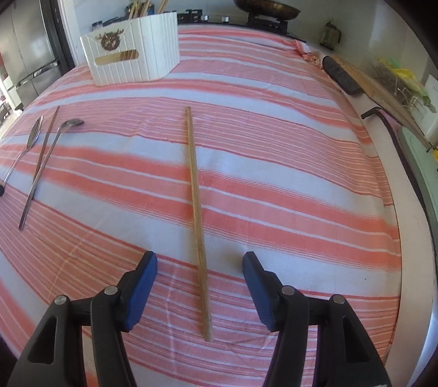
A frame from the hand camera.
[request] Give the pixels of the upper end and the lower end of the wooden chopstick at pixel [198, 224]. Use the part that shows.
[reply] [188, 106] and [209, 341]
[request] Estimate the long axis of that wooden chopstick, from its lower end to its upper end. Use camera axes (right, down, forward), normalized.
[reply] [-0.14, -0.85, 0.51]
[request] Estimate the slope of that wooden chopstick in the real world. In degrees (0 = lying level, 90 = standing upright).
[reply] 1°.
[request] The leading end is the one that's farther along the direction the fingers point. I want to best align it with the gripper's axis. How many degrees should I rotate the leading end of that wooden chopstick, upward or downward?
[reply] Turn it 48° downward.
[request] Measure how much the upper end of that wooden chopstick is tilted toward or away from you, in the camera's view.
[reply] 34° away from me.
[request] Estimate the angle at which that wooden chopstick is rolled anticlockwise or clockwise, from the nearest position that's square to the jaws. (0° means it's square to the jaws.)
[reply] 7° anticlockwise.
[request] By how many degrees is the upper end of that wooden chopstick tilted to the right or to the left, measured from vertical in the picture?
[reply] 5° to the left.
